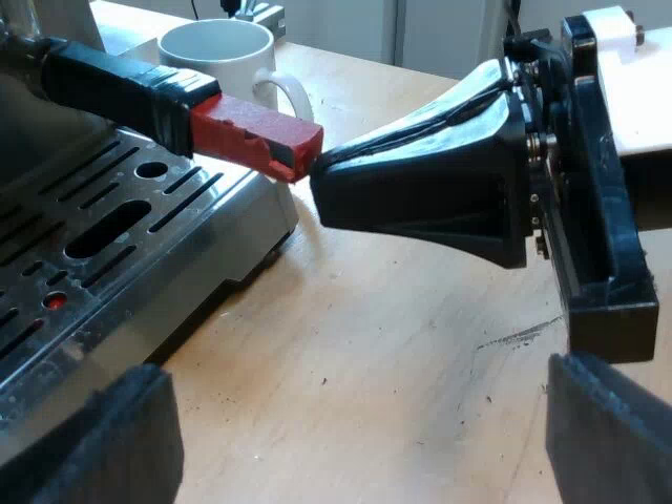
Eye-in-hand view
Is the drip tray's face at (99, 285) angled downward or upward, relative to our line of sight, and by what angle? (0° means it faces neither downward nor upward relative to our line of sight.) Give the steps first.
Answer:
Normal (right, down, forward): (-0.01, -0.78, -0.63)
Result: 50 deg up
